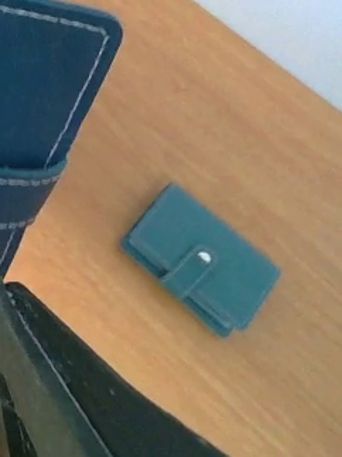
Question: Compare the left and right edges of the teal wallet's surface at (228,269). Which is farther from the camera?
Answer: Right

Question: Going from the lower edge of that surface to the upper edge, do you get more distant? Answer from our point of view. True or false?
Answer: True

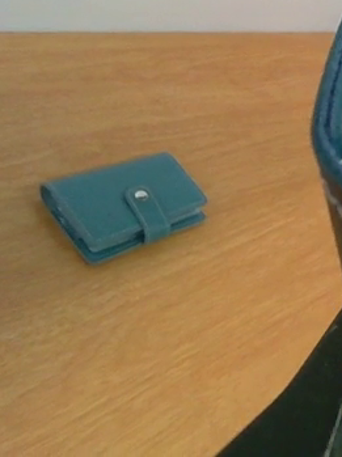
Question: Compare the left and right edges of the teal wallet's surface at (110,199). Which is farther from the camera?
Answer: Right

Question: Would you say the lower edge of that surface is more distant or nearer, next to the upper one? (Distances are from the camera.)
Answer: Nearer

